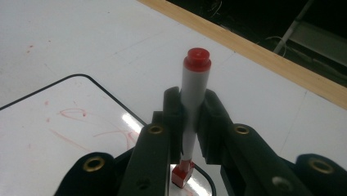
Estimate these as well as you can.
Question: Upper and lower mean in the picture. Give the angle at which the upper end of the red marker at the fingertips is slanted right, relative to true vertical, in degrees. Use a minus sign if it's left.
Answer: -11

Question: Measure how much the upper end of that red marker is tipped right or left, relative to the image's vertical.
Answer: 6 degrees right

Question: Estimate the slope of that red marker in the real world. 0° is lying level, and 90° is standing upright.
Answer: 75 degrees

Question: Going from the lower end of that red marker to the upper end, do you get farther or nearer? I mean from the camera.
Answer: nearer

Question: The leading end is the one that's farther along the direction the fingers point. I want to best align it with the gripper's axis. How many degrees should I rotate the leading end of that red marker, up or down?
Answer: turn it 73 degrees up

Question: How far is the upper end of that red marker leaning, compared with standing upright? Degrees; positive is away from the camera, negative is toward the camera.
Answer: 10

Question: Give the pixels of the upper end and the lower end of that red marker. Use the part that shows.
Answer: (x=198, y=48) and (x=184, y=188)

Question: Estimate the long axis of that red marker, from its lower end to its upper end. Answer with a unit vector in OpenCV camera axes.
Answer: (0.02, -0.82, -0.58)

